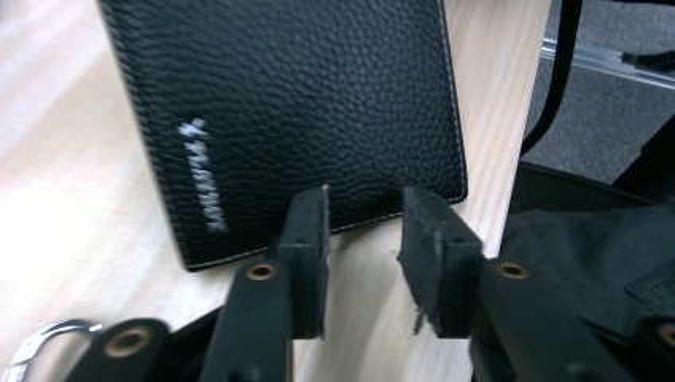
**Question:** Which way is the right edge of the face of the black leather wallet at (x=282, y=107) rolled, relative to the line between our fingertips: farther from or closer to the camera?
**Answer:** farther

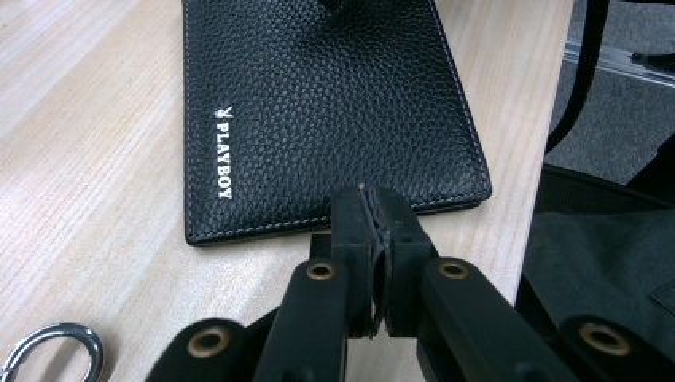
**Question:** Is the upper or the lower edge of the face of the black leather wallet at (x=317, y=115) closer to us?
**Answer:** lower

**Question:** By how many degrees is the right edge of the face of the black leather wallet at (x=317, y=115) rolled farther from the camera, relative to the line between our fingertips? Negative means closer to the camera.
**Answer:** 0

